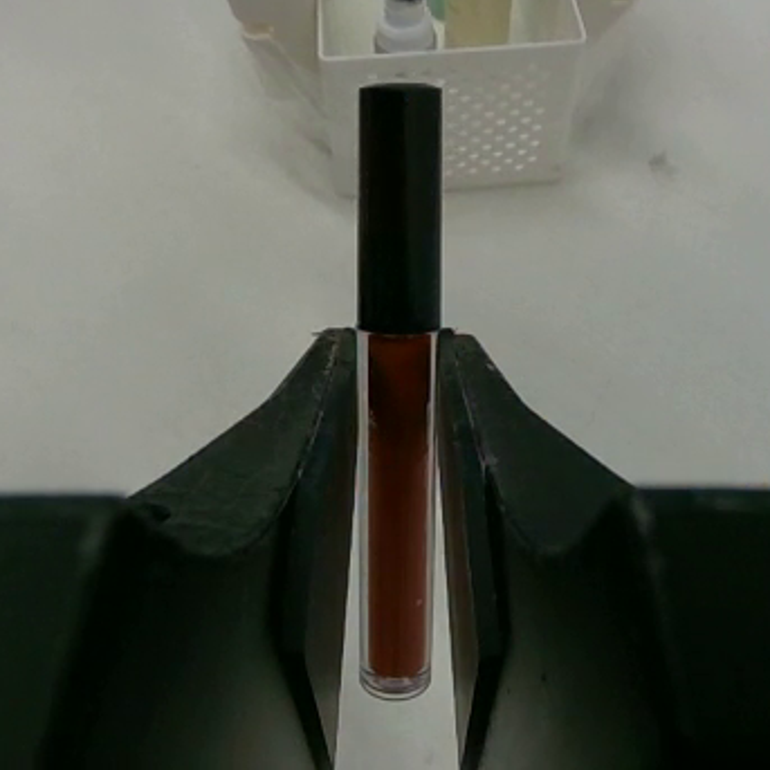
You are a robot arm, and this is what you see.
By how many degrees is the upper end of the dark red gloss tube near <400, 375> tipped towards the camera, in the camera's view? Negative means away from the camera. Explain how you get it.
Ends: upper <400, 84>; lower <399, 697>
Axis, lower to upper (right, down, forward): [0.00, -0.94, -0.34]
Result: 21
